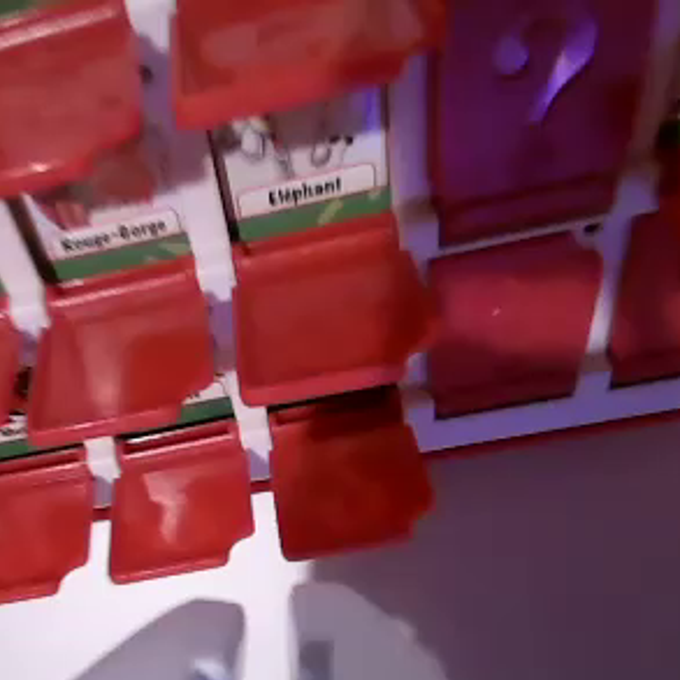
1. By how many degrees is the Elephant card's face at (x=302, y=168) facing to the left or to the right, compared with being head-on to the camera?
Right by 8°.
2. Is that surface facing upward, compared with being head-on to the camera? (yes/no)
No.
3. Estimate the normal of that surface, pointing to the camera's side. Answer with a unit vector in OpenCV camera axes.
[0.14, 0.66, -0.74]
